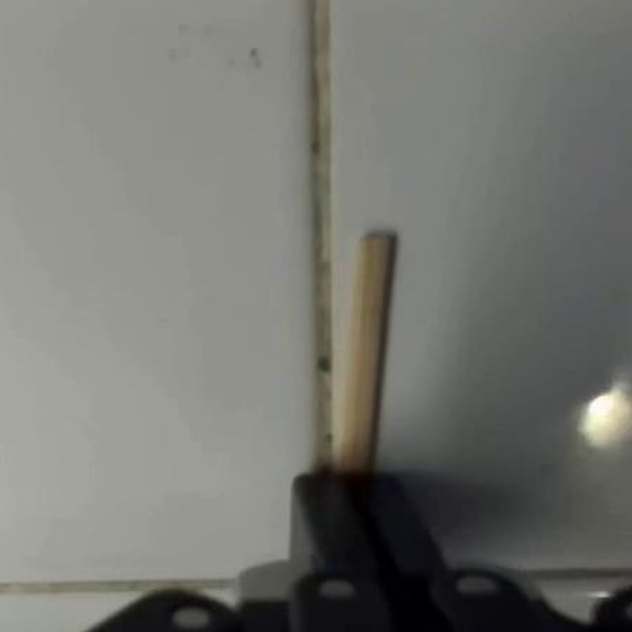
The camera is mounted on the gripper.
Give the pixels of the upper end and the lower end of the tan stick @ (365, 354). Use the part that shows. (378, 232) and (352, 474)
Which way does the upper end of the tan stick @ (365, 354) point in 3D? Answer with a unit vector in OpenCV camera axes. [0.08, -0.96, -0.28]
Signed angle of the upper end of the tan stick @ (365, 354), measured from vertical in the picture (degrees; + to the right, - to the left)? 6
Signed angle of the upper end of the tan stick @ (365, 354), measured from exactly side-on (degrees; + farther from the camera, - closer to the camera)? -18
